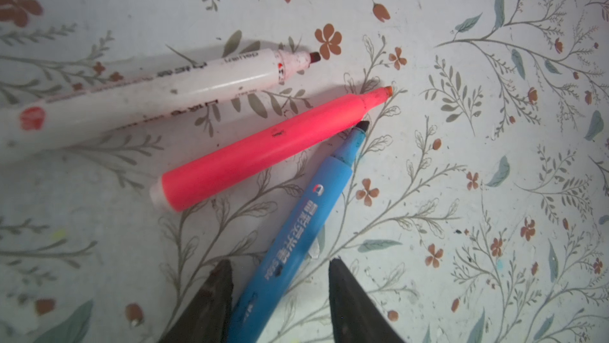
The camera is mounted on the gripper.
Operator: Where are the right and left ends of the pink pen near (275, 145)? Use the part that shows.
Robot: (391, 87) and (154, 204)
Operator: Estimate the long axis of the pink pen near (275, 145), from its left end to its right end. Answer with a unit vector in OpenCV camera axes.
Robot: [0.84, -0.44, 0.31]
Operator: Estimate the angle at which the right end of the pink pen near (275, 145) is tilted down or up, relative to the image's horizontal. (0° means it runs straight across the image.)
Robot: Up by 26 degrees
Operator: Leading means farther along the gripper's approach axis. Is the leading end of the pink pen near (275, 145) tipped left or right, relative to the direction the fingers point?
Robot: Right
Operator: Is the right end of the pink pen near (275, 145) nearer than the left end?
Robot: No
